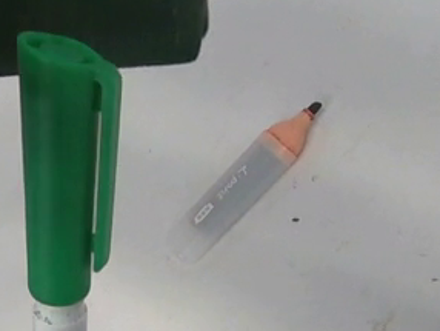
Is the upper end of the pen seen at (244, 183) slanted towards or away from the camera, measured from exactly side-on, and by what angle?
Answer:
2 deg towards
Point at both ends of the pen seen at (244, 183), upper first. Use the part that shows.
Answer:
(318, 101) and (177, 257)
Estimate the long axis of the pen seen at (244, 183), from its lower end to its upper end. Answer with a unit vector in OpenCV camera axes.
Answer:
x=0.66, y=-0.75, z=-0.04
